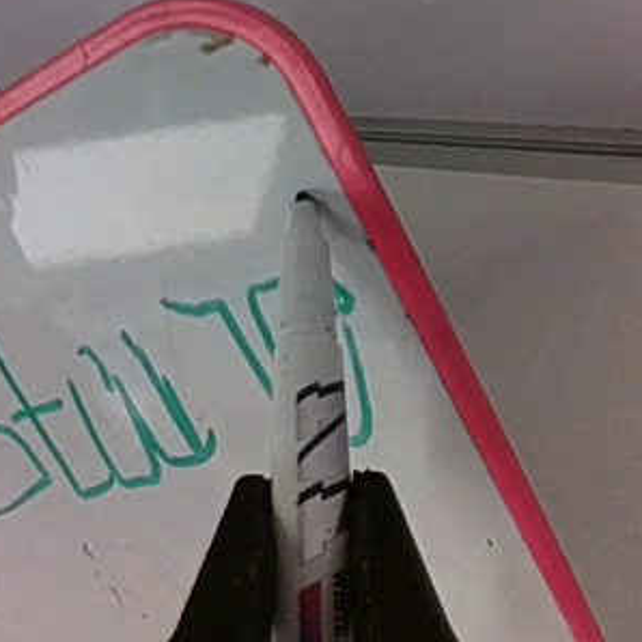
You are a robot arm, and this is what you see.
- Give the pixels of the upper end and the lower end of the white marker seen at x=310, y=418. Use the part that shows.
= x=306, y=194 and x=314, y=641
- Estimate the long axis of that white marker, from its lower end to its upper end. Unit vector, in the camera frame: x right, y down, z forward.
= (-0.03, -0.72, 0.69)
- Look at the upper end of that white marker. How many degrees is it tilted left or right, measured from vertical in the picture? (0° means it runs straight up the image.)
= Left by 1 deg.
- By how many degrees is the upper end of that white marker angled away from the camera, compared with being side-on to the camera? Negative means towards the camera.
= 40
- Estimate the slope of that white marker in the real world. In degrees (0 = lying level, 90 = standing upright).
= 10 deg.
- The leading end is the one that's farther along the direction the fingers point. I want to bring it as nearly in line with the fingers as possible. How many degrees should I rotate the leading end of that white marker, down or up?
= Turn it down by 5 deg.
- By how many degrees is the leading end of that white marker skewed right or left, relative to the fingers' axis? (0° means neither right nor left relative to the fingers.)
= Left by 1 deg.
